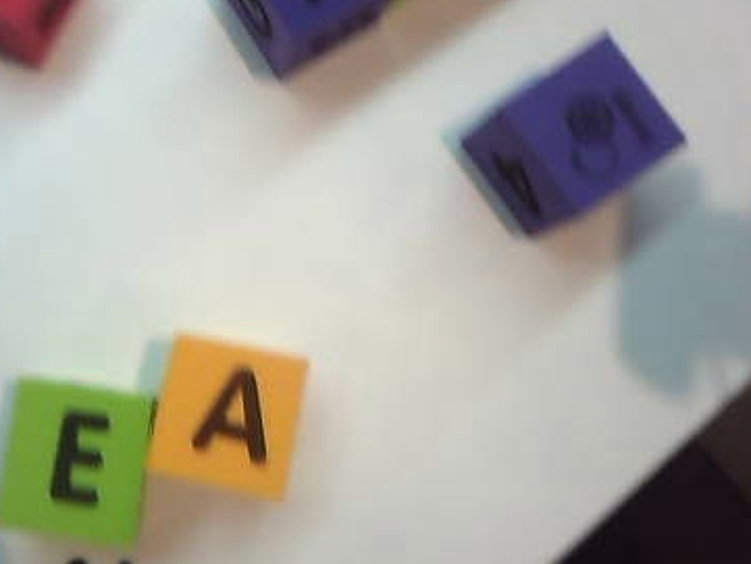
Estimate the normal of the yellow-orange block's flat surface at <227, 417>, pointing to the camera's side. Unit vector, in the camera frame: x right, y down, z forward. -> (0.20, -0.10, -0.97)
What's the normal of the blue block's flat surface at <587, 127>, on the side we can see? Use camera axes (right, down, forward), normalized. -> (0.21, -0.07, -0.98)
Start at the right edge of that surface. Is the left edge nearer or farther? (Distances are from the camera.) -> Nearer
